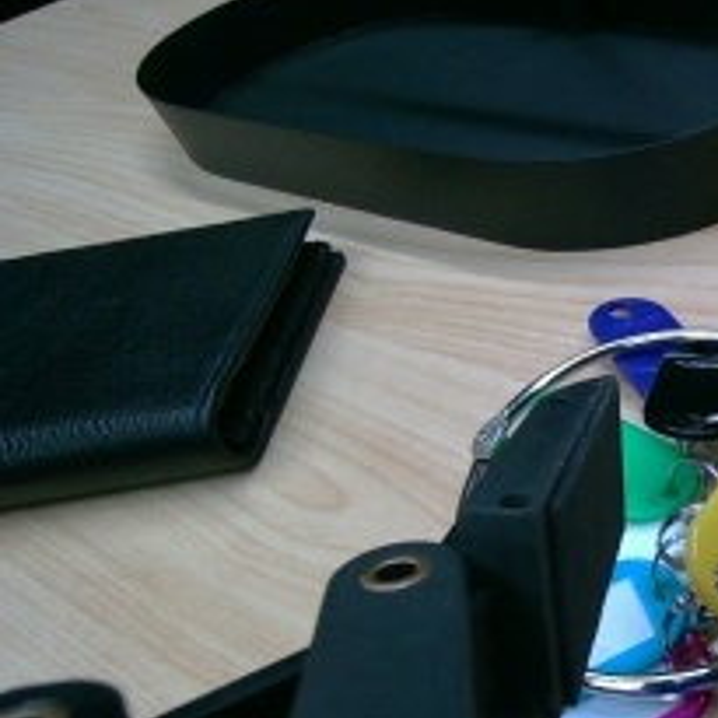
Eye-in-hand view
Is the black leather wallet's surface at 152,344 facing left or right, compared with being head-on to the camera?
left
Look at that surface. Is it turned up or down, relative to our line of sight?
up
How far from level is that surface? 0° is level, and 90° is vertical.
0°
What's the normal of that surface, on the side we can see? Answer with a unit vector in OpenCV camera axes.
[-0.42, -0.72, -0.56]
